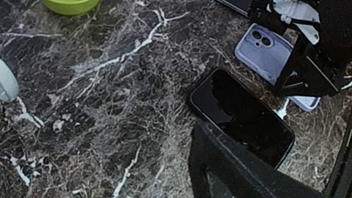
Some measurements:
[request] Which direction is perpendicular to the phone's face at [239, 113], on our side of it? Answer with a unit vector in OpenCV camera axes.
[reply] (0.22, -0.36, -0.90)
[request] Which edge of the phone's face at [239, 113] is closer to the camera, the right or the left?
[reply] left
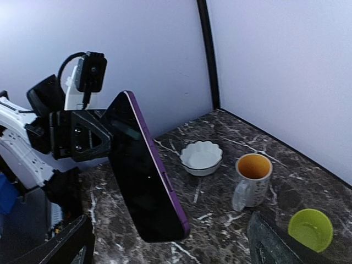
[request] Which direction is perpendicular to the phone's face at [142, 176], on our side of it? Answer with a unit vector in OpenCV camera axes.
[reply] (-0.63, 0.08, -0.77)
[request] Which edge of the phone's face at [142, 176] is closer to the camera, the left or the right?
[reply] right
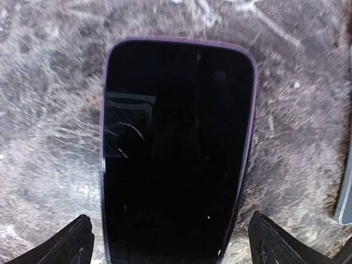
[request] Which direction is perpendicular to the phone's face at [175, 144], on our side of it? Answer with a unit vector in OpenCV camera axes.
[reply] (0.05, 0.18, -0.98)
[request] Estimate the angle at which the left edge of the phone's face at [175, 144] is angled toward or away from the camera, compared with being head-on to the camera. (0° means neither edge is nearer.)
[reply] toward by 3°
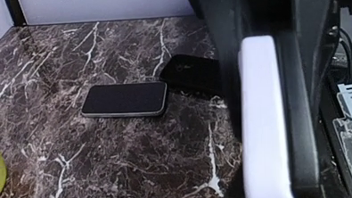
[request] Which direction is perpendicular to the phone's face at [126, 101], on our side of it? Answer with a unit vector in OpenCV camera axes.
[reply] (-0.21, -0.69, -0.70)
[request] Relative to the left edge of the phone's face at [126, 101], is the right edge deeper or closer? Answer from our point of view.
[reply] closer
